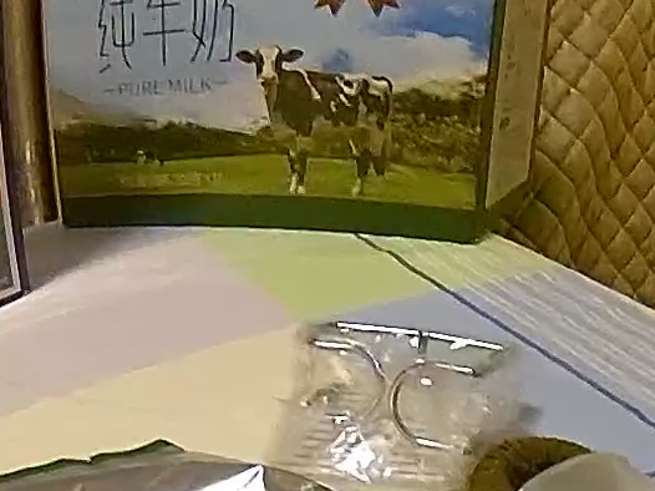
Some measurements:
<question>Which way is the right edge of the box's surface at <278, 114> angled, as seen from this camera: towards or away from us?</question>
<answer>towards us</answer>
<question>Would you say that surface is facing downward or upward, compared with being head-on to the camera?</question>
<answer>downward</answer>
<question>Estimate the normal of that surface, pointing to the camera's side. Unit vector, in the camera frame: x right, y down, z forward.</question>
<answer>[-0.38, 0.28, -0.88]</answer>
